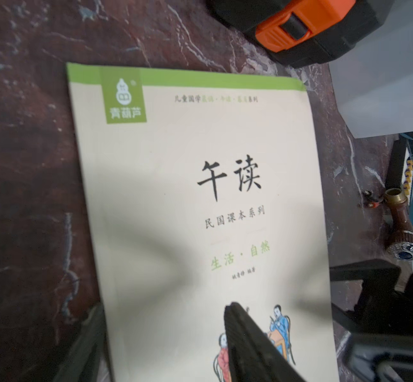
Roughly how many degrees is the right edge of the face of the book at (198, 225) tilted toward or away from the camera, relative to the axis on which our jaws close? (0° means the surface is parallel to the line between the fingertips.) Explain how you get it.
Normal (right, down, forward): x=0.56, y=-0.06, z=-0.82
Line between the fingertips: x=0.98, y=-0.01, z=0.19
Result: 23° away

